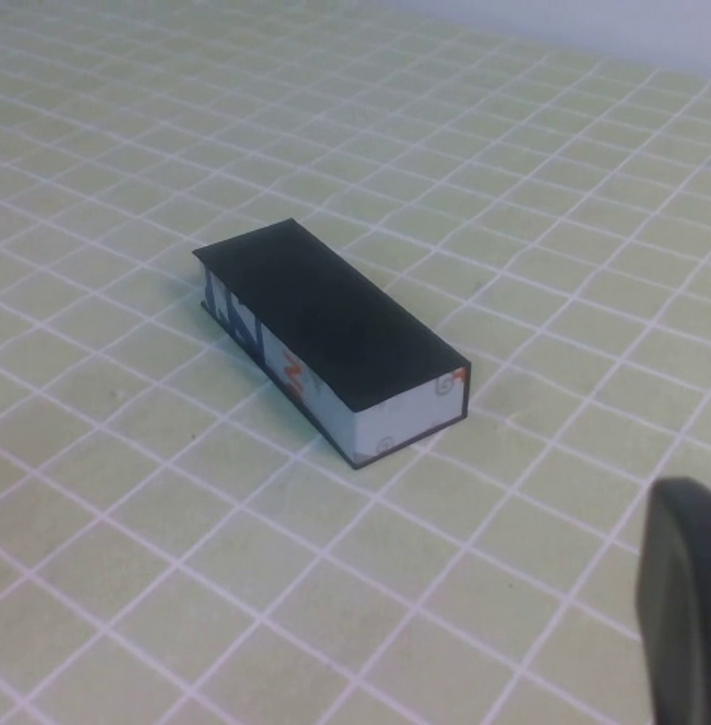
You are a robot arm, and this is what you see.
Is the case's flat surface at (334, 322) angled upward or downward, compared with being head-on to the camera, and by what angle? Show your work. Normal (right, down, forward): (-0.02, -0.79, -0.62)
Result: Upward by 55 degrees.
